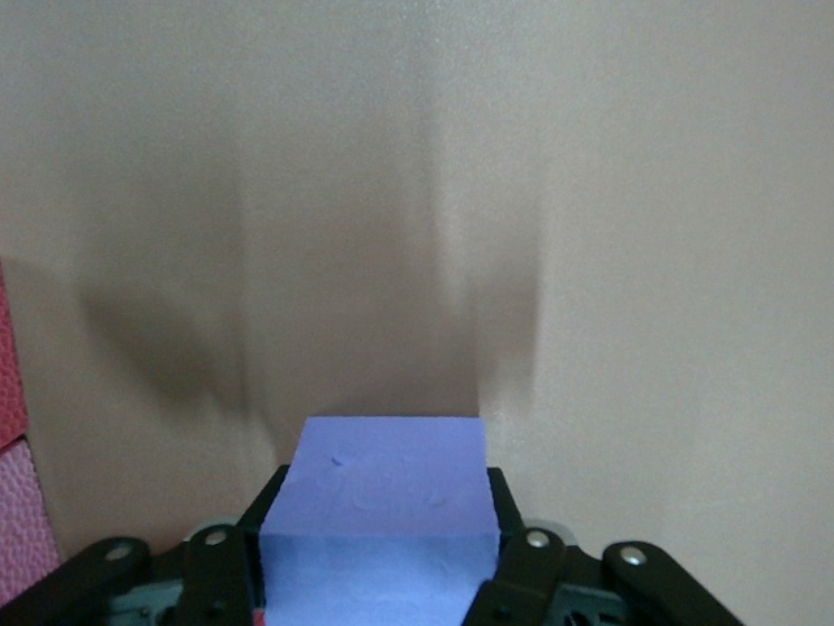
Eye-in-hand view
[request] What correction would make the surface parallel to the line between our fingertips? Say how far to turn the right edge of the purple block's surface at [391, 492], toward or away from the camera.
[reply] Turn it toward the camera by 3 degrees.
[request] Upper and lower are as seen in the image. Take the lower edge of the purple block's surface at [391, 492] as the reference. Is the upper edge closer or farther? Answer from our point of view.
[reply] Farther.
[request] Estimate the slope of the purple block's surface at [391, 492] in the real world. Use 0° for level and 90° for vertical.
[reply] 86 degrees.
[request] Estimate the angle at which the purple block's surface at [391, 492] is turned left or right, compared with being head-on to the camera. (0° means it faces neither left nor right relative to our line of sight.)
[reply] Right by 1 degree.
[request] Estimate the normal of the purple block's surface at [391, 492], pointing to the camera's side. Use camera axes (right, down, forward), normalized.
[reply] x=0.03, y=-0.95, z=-0.30
